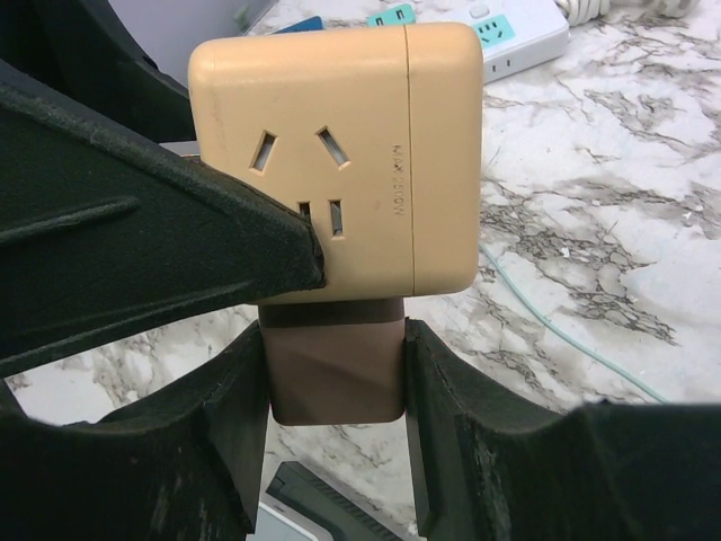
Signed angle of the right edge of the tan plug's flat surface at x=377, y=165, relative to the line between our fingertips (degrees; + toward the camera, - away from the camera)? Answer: 0
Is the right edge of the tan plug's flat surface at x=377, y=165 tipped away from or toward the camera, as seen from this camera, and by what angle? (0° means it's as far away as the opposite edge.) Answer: Away by 2°.
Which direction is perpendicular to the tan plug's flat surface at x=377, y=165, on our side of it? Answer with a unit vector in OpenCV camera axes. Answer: [-0.01, 0.29, -0.96]
